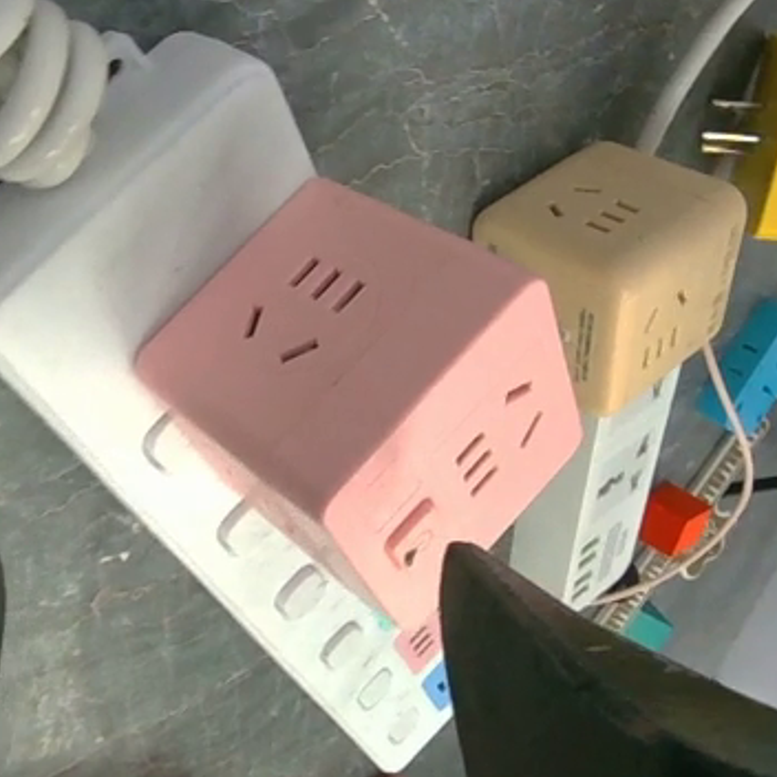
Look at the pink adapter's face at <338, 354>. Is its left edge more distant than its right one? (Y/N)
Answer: Y
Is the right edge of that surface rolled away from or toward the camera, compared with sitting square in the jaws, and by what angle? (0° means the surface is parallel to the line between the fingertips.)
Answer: toward by 23°
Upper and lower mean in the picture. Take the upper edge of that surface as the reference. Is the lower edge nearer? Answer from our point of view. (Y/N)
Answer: Y
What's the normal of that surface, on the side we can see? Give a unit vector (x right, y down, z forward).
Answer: x=-0.26, y=-0.53, z=-0.81
